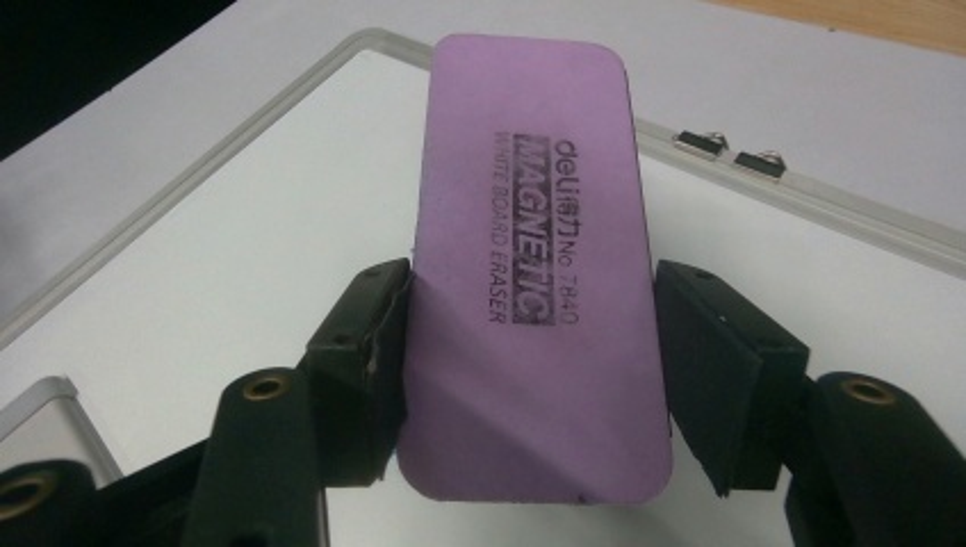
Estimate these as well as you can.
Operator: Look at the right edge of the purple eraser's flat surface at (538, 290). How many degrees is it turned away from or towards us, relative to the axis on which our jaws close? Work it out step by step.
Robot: Normal (right, down, forward): [0.01, -0.33, -0.94]
Line between the fingertips: [1.00, 0.01, 0.01]
Result: 0°.
